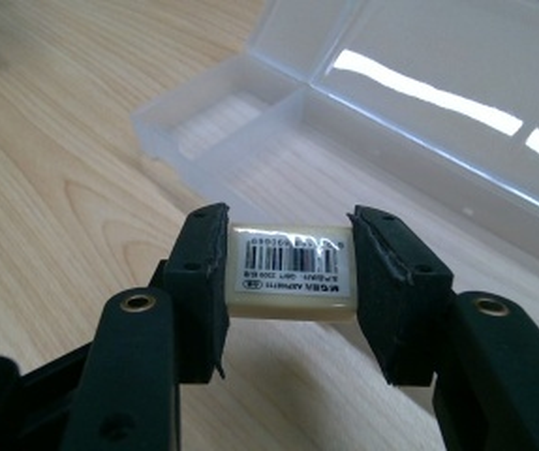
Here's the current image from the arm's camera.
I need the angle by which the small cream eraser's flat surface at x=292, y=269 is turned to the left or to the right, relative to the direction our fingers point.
1 degree right
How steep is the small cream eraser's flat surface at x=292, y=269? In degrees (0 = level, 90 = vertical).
14 degrees
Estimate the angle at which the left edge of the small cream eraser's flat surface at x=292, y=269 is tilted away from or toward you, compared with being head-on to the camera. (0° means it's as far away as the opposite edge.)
6 degrees toward
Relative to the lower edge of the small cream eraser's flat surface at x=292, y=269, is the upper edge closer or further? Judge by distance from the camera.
further
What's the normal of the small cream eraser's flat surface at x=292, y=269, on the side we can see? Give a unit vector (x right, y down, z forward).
[0.06, -0.39, -0.92]
